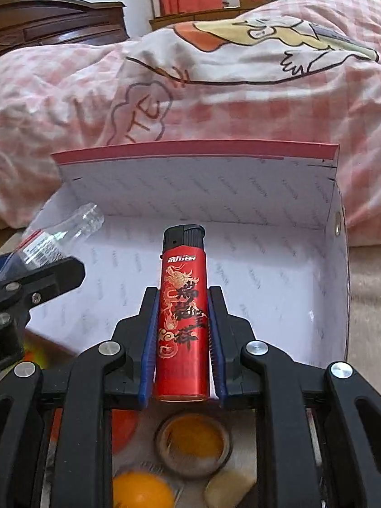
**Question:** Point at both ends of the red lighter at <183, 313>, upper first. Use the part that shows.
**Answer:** <183, 224> and <184, 401>

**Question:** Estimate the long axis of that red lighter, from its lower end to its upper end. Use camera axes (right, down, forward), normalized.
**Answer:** x=-0.02, y=-0.78, z=0.62

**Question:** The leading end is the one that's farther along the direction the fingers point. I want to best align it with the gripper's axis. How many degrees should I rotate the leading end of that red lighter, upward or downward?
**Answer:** Turn it downward by 31°

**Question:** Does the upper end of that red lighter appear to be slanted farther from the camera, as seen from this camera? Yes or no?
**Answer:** Yes

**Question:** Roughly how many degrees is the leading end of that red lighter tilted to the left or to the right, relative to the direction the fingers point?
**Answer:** 0°

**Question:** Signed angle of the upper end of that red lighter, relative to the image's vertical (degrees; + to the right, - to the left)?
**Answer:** 0

